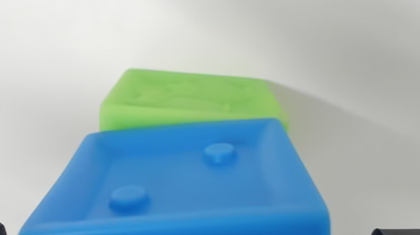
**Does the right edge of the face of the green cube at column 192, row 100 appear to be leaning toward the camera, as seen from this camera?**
no

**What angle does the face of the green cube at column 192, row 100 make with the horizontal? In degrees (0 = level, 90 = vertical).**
88°

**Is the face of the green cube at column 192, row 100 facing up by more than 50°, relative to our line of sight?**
yes

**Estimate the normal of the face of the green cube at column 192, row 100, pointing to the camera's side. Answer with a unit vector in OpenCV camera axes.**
[0.09, -0.95, -0.31]

